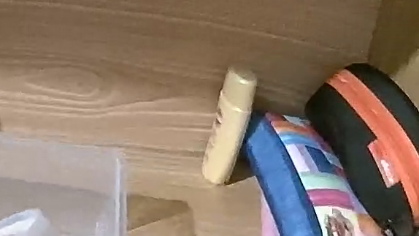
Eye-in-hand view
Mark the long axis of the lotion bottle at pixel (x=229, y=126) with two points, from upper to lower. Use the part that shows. (x=243, y=69) and (x=212, y=183)
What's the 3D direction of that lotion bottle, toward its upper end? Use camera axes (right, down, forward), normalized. x=0.22, y=-0.87, z=-0.44
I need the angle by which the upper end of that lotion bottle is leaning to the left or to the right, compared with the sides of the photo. 15 degrees to the right
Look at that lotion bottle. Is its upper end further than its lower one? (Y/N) N
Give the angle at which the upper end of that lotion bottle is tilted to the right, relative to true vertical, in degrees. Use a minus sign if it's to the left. 0
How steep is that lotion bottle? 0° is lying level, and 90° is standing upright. 88 degrees
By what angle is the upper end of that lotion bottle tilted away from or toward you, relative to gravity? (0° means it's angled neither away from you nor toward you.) 1 degree toward me
